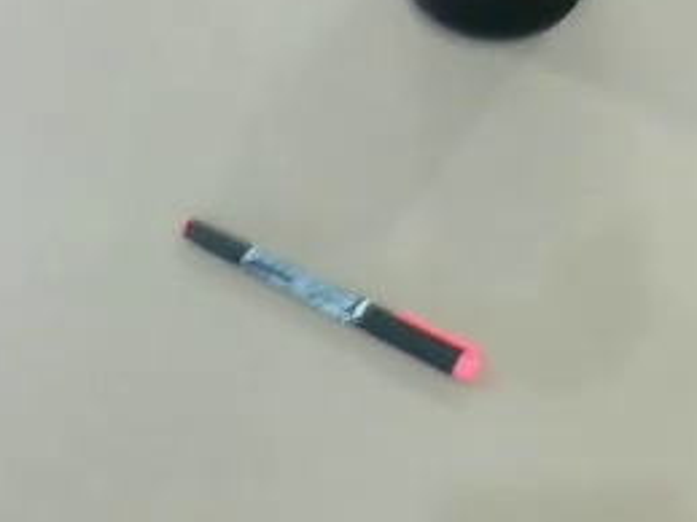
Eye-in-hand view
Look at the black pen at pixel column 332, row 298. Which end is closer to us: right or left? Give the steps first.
Ends: right column 480, row 371; left column 182, row 227
Axis, left to right (right, down, forward): (0.86, 0.39, -0.34)
Result: Right.
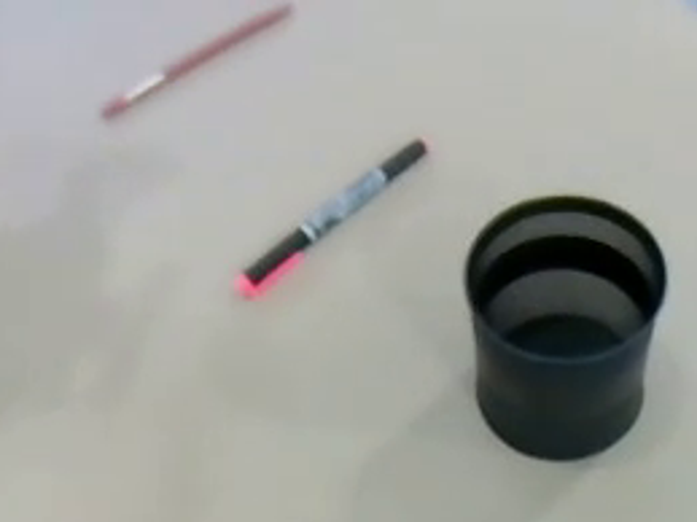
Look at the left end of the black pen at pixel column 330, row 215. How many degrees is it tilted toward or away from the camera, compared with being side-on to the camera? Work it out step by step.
Ends: left column 240, row 291; right column 424, row 143
Axis, right to left (right, down, forward): (-0.73, 0.62, -0.28)
Result: 17° toward.
